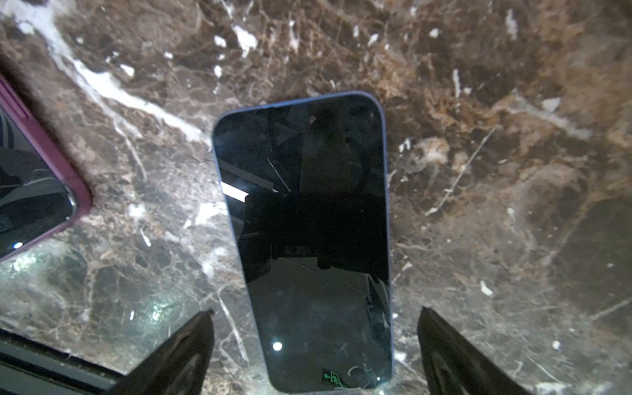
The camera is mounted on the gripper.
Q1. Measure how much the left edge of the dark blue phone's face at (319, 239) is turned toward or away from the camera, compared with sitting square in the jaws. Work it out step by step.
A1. Normal (right, down, forward): x=0.01, y=0.26, z=-0.97
Line between the fingertips: x=1.00, y=0.00, z=0.01
Result: 0°

